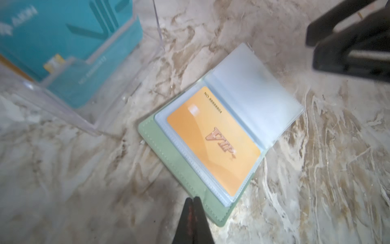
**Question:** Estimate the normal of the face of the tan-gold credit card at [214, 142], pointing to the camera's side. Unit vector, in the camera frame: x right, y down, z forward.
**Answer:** [0.30, -0.30, -0.91]

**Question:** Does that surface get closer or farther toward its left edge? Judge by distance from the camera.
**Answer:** Closer

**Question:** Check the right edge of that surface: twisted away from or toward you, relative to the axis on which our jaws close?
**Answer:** Away

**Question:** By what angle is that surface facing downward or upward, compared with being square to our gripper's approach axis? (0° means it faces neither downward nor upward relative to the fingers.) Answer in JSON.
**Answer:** {"direction": "up", "degrees": 42}

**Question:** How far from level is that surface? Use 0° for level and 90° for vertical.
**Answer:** 3 degrees

